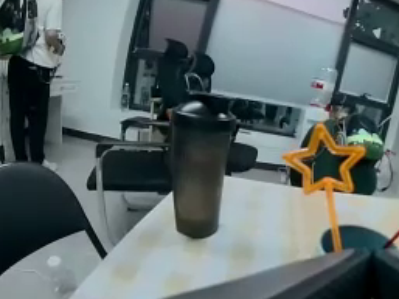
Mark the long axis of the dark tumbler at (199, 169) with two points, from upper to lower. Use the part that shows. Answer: (204, 101) and (200, 238)
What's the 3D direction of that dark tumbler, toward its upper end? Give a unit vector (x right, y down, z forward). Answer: [0.06, -0.93, -0.35]
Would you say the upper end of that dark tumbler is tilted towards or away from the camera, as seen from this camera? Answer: towards the camera
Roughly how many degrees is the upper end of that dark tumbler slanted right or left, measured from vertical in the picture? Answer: right by 2°
